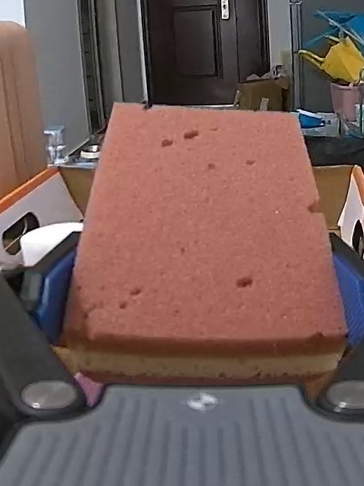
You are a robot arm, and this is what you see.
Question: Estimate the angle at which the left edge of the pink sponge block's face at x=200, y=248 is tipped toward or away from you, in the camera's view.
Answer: toward me by 4 deg

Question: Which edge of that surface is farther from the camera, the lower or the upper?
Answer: the upper edge

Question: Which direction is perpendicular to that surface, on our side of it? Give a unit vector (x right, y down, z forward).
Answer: (0.03, -0.66, -0.75)

